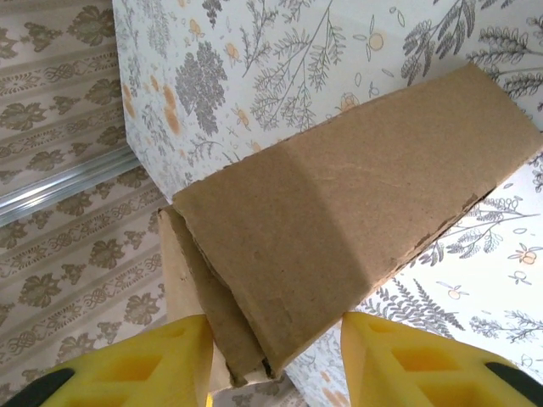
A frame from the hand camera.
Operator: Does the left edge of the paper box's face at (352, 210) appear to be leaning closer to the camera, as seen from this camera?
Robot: yes
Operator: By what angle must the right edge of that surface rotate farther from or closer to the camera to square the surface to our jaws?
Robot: turn it 17 degrees closer to the camera
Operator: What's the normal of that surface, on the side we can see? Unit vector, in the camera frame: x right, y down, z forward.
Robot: (0.28, -0.37, -0.88)
